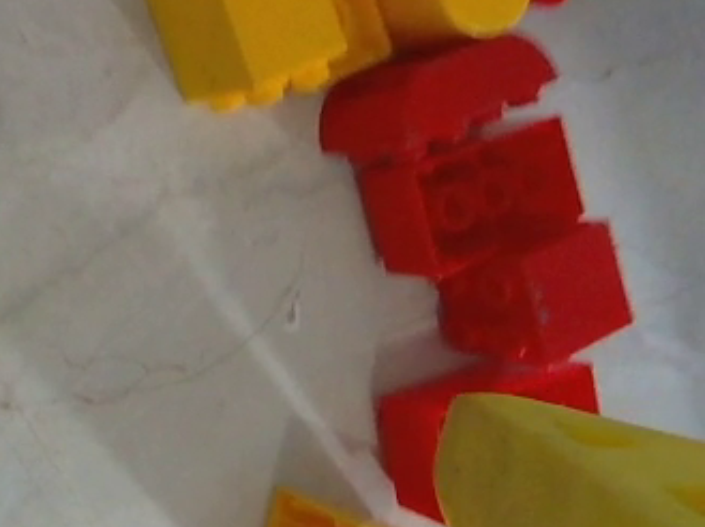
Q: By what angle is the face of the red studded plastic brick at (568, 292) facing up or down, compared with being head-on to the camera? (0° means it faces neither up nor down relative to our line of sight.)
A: 5° down
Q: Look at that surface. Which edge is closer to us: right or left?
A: the left edge
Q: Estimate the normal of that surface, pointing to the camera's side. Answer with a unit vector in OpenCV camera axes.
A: [0.67, 0.04, -0.74]
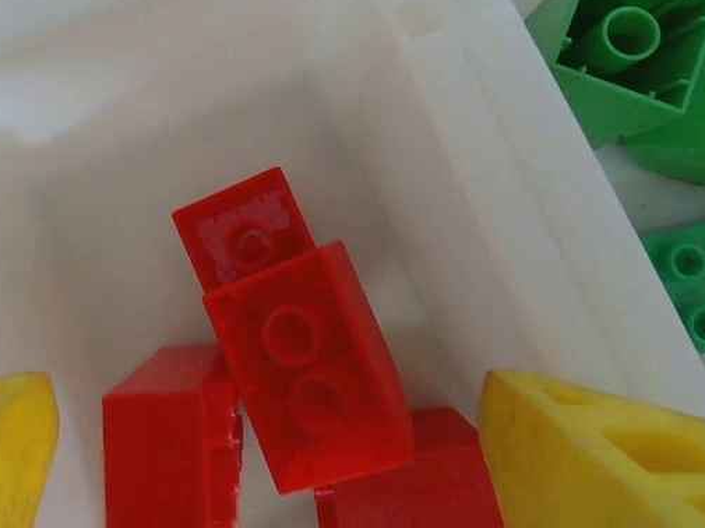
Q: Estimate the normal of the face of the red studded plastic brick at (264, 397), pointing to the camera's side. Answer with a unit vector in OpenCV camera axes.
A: [0.07, 0.00, -1.00]
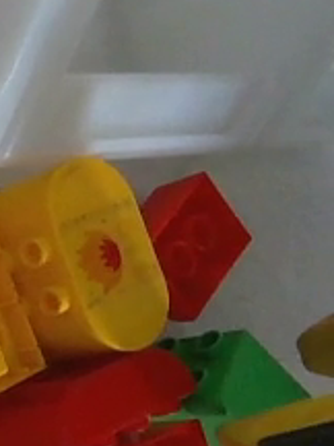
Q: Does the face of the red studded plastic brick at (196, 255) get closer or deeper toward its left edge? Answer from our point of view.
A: closer
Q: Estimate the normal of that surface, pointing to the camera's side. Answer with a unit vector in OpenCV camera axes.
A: [0.71, -0.33, -0.62]
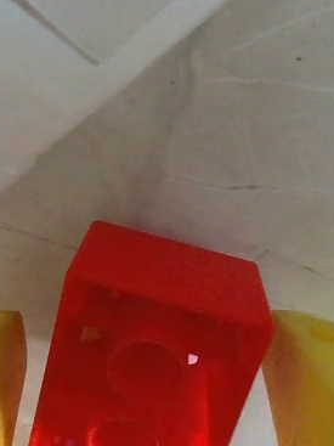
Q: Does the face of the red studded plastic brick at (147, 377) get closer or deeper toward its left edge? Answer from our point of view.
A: deeper
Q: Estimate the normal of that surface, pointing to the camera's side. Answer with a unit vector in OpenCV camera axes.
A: [-0.07, 0.41, -0.91]
